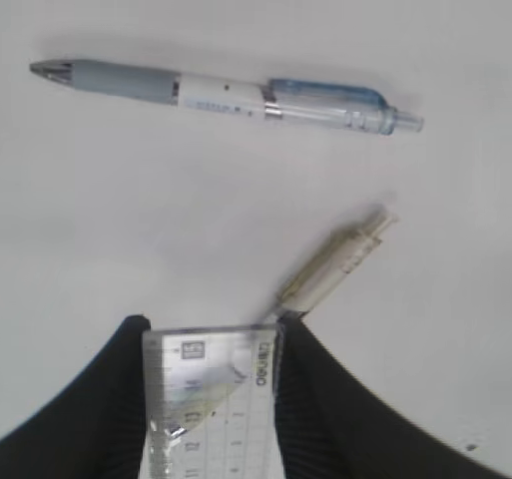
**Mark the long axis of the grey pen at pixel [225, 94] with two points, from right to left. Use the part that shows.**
[424, 119] and [30, 69]

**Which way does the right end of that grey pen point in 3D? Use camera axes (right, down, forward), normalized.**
(0.98, 0.12, 0.14)

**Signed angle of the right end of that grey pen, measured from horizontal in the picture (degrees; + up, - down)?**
-7

